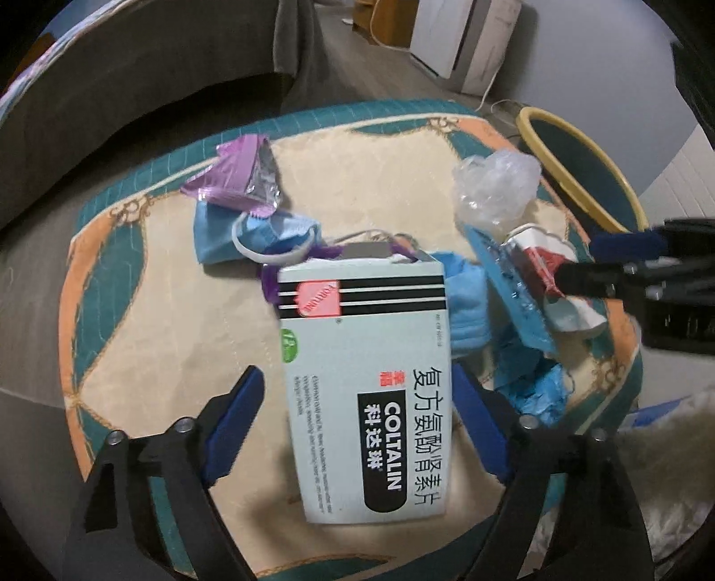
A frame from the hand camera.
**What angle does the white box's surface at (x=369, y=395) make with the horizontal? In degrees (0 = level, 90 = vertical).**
16 deg.

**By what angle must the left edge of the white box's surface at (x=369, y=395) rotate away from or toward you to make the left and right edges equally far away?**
Turn it away from me by 3 deg.

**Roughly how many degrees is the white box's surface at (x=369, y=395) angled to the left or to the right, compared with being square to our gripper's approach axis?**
To the left by 1 deg.

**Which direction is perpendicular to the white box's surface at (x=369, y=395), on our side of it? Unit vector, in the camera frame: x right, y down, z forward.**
(0.00, -0.15, -0.99)

